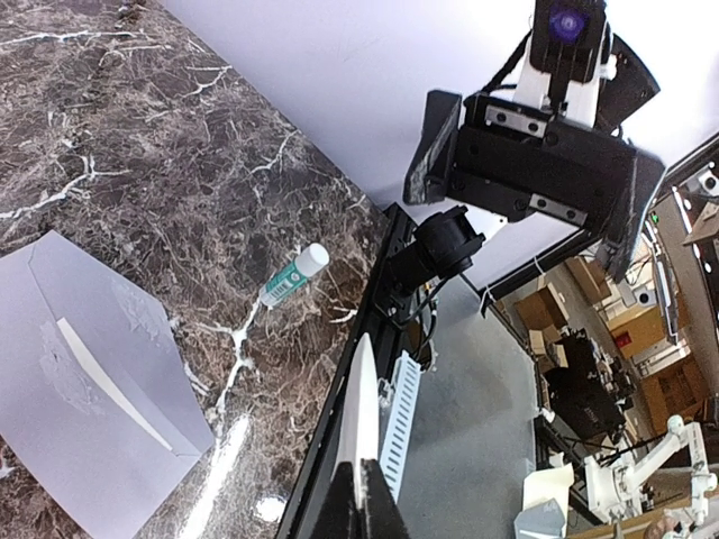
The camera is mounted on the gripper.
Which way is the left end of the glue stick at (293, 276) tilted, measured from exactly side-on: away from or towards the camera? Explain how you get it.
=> Ends: left (262, 302); right (326, 249)
Axis, right to left (right, down, forward): (-0.69, 0.50, 0.53)
Result: Away
